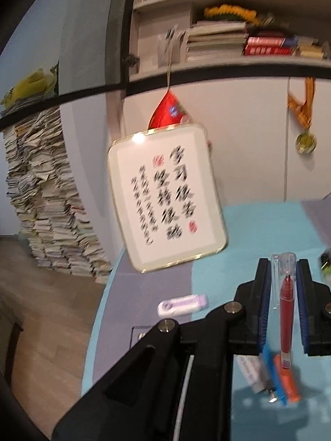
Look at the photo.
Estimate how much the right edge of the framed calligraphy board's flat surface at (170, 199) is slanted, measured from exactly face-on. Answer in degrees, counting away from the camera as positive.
-4
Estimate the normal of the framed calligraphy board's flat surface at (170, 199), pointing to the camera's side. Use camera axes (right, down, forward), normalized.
x=-0.08, y=0.12, z=-0.99
